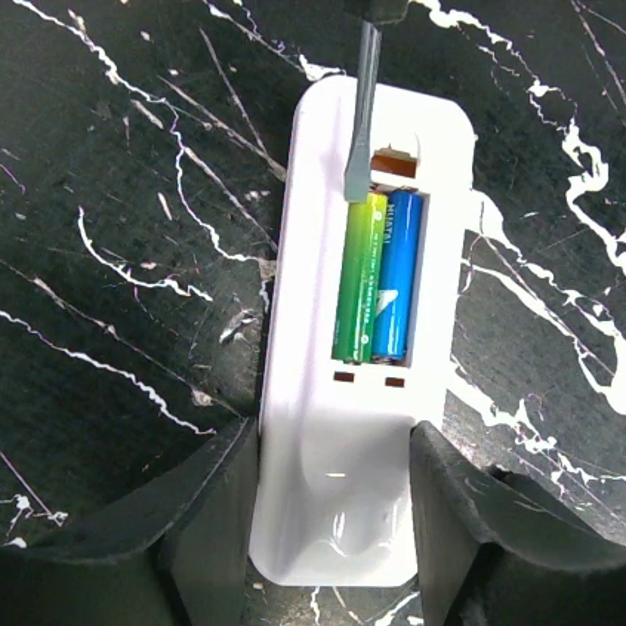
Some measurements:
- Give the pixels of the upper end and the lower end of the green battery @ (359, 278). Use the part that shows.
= (368, 192) and (350, 361)
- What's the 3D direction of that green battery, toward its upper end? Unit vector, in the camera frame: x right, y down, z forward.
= [0.11, -0.99, 0.04]
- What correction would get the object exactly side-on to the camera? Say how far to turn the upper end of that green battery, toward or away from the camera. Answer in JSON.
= {"turn": "toward", "degrees": 6}
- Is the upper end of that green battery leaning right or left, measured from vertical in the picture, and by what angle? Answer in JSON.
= {"direction": "right", "degrees": 6}
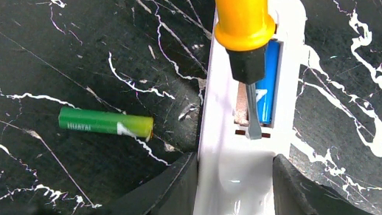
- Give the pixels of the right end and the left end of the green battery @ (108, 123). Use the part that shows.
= (153, 128) and (58, 118)
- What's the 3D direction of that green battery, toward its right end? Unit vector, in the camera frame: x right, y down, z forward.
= [0.99, 0.13, 0.07]
